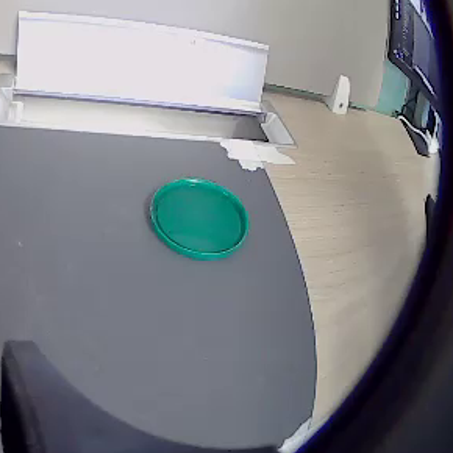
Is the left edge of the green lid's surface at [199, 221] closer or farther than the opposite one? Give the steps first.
Normal (right, down, forward): [0.31, -0.69, -0.66]
Result: closer
